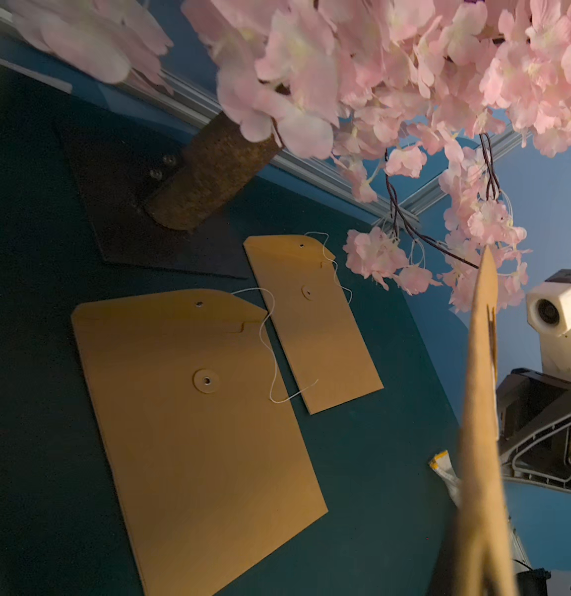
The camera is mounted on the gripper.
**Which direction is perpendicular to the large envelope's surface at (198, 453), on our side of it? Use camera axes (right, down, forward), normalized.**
[0.62, -0.44, -0.65]

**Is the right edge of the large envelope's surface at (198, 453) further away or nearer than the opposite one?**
further away

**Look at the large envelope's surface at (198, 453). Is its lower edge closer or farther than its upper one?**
closer

